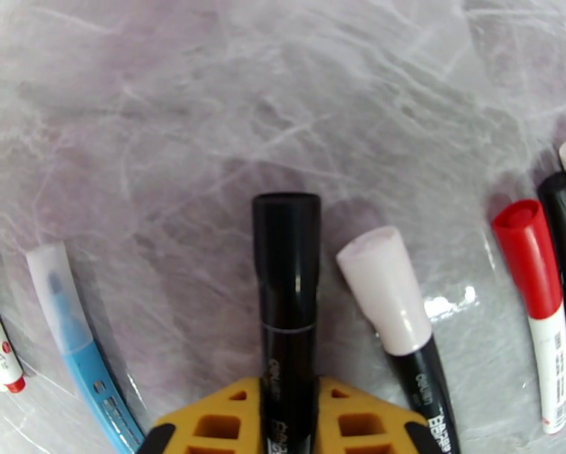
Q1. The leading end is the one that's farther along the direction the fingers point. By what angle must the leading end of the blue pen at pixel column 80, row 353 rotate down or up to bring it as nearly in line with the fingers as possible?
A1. turn it down by 73°

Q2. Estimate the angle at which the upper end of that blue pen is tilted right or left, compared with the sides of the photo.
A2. left by 24°

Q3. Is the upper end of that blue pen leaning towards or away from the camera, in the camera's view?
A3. towards

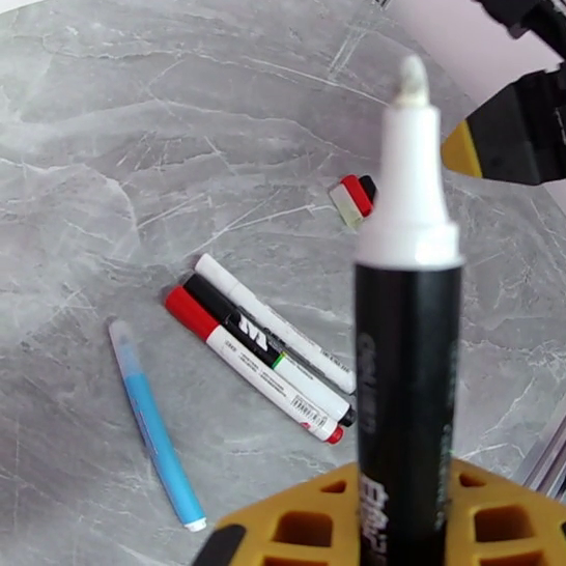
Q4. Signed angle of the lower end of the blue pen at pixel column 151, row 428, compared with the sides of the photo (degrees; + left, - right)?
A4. -21

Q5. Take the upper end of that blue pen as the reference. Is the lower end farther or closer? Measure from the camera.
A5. closer

